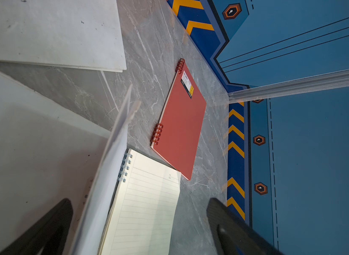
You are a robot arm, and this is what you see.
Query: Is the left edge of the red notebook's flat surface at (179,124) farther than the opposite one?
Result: nope
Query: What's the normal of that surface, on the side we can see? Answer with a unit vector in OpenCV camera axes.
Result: (0.84, -0.03, -0.54)
